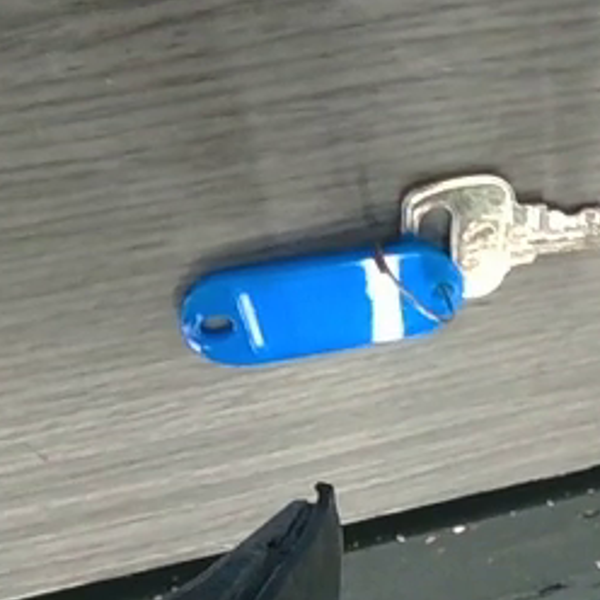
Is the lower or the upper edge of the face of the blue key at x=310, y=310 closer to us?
upper
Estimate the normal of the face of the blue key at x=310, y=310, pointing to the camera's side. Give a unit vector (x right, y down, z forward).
[0.07, 0.69, -0.72]
